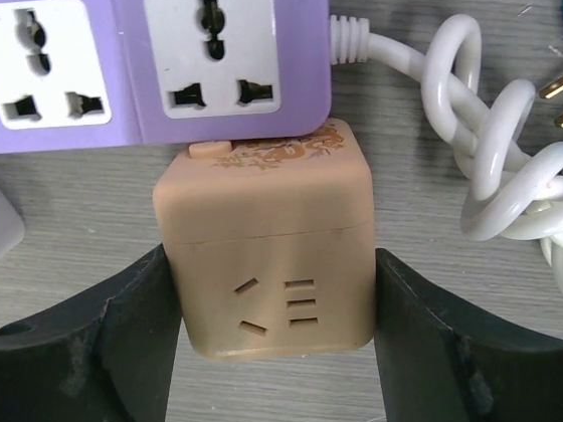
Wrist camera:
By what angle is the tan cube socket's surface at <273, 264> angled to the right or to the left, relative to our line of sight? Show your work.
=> Normal (right, down, forward): x=-0.03, y=0.38, z=-0.93
Result: 3 degrees left
